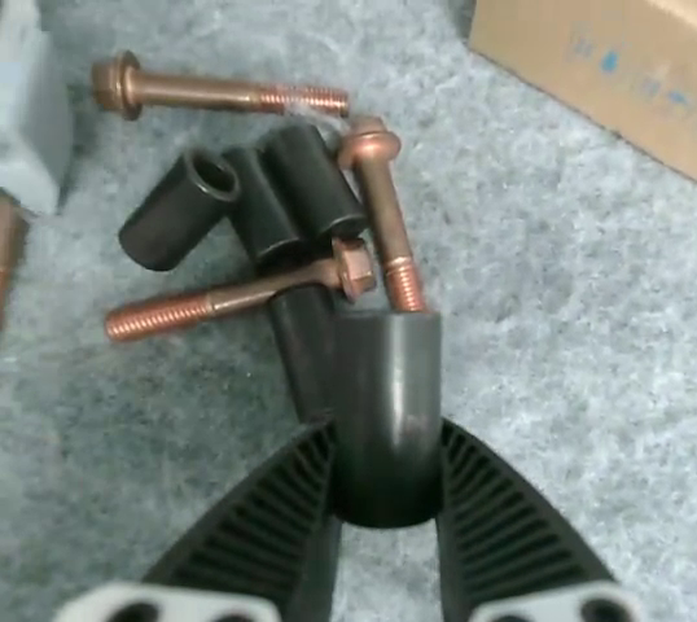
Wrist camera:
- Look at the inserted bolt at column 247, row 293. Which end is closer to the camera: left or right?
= The right end
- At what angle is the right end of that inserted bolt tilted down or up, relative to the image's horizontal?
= 15° up
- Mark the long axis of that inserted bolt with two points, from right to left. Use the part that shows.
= column 371, row 261 and column 106, row 330
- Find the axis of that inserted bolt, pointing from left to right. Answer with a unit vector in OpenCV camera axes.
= (0.96, -0.26, -0.08)
